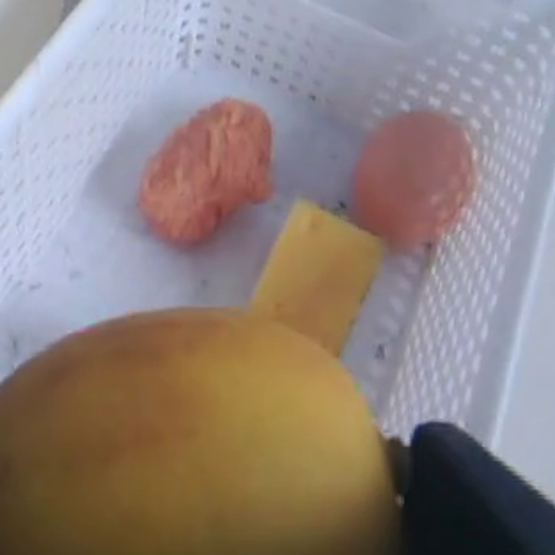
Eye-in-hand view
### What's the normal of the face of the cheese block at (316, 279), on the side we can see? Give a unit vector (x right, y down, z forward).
x=0.19, y=-0.17, z=-0.97

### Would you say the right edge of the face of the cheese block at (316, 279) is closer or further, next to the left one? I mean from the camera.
further

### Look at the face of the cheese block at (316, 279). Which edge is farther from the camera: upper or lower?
the upper edge

